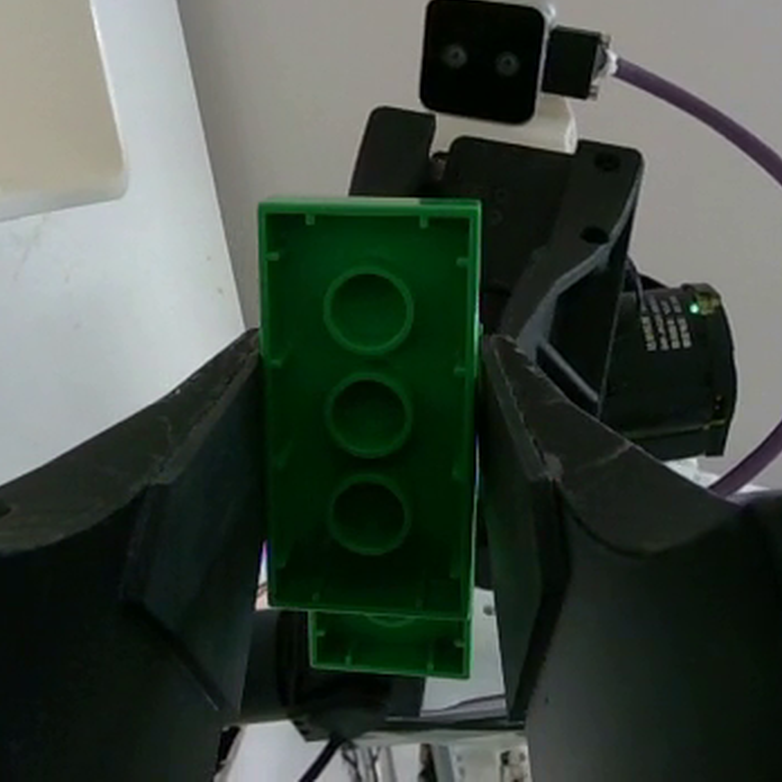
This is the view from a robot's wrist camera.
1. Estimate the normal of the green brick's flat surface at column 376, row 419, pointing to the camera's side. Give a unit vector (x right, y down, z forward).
[-0.07, 0.18, -0.98]
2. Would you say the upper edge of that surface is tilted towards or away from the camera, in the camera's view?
Towards
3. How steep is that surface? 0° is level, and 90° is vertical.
87 degrees
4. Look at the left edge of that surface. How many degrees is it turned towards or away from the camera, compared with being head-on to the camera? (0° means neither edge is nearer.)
5 degrees away
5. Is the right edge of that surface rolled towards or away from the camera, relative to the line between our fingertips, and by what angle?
1 degree towards
